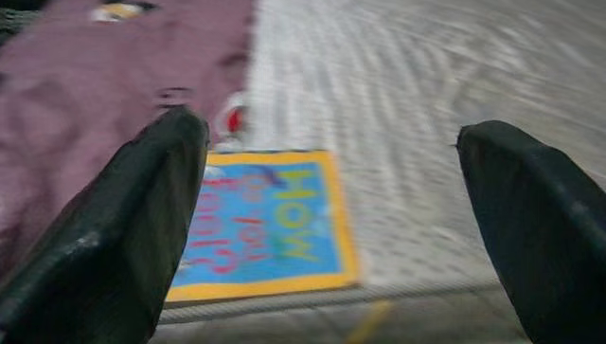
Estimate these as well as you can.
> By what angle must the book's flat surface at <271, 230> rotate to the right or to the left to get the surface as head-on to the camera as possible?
Turn it left by 2 deg
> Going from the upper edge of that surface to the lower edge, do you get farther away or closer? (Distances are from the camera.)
Closer
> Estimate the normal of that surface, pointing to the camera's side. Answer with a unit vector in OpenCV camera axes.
(0.09, -0.64, -0.76)
